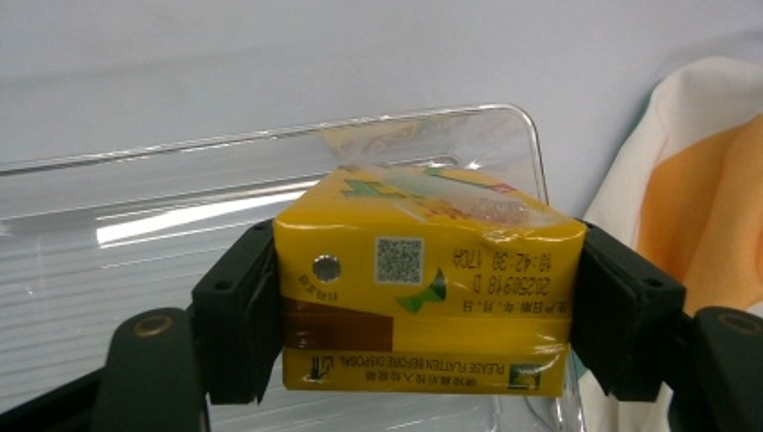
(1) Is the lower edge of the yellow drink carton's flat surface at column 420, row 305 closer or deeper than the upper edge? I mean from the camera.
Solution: deeper
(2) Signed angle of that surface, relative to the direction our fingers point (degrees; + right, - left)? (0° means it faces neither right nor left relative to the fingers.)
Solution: -3
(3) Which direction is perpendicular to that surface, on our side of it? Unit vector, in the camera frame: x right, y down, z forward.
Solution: (-0.06, 0.26, -0.96)
